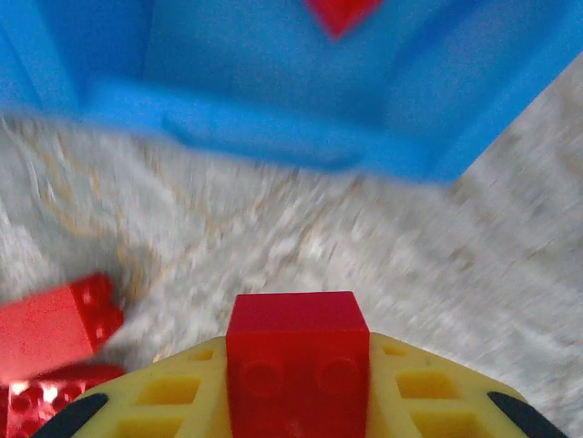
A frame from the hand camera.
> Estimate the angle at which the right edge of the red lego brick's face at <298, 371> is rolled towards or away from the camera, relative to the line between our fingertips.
Away by 3°.
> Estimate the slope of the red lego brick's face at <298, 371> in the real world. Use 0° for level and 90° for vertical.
8°.
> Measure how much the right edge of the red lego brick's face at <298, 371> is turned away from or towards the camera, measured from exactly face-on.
Away by 4°.
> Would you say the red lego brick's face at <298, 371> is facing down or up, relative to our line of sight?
Down.
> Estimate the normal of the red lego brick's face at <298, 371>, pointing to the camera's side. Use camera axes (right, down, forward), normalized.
[0.04, 0.14, -0.99]
